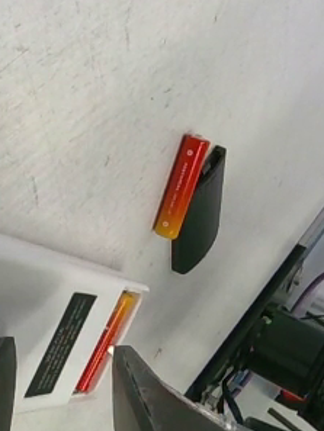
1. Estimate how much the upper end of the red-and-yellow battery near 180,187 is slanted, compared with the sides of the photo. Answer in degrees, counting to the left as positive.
-18
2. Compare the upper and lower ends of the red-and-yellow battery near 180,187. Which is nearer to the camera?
The upper end
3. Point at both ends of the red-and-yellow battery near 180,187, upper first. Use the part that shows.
197,136 and 164,237
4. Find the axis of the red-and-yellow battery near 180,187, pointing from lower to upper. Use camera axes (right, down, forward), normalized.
(0.28, -0.93, -0.25)
